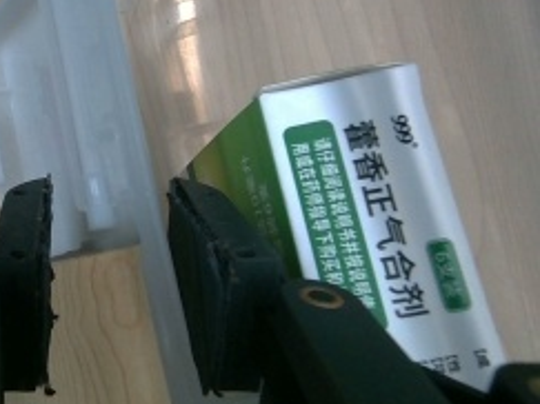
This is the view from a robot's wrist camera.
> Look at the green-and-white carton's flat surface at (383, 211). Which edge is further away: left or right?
the right edge
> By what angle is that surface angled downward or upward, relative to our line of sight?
upward by 6°
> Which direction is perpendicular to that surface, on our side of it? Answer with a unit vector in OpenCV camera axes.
[0.28, -0.11, -0.95]
